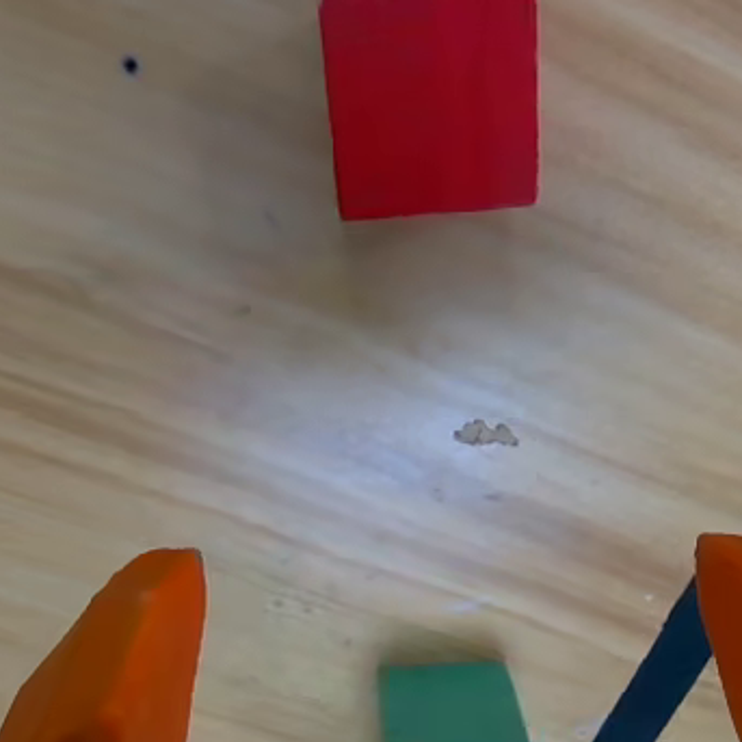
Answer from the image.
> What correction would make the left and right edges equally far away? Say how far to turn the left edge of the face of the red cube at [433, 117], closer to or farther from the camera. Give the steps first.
Normal (right, down, forward): x=0.05, y=0.27, z=-0.96
Result: turn it 7° farther from the camera
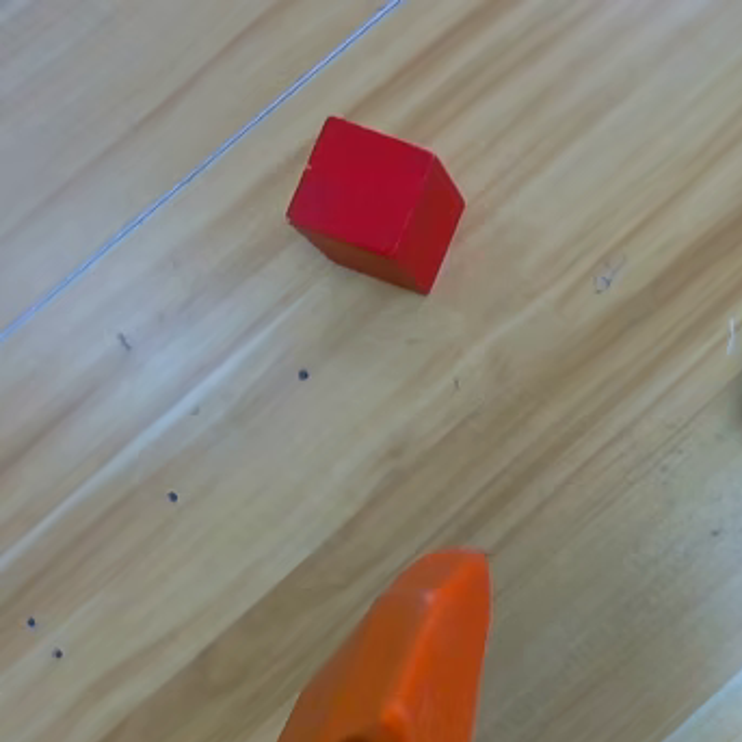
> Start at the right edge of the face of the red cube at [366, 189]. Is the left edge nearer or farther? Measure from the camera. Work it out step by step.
Normal (right, down, forward): x=-0.32, y=-0.25, z=-0.92
Result: farther
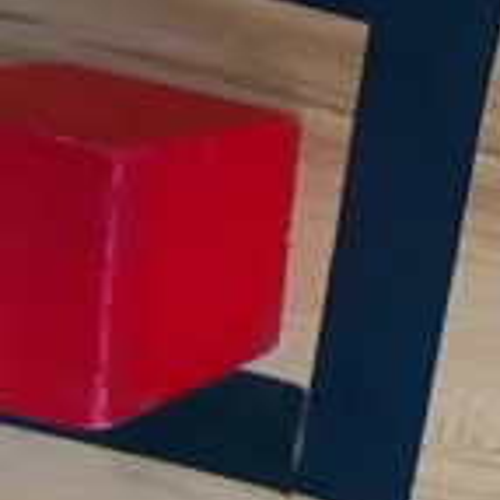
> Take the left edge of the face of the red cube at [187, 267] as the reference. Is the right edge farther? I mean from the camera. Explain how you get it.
Normal (right, down, forward): x=0.83, y=0.22, z=-0.52
Result: yes
